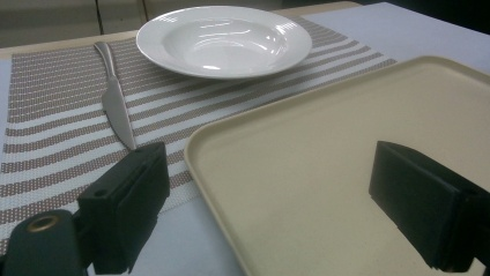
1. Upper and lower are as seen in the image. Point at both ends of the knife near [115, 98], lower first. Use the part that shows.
[125, 151] and [104, 41]
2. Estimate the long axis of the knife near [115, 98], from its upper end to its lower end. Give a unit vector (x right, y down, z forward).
x=0.43, y=0.66, z=-0.62
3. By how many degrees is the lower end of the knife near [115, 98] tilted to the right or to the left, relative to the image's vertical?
11 deg to the right
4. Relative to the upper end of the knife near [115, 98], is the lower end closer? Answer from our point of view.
yes
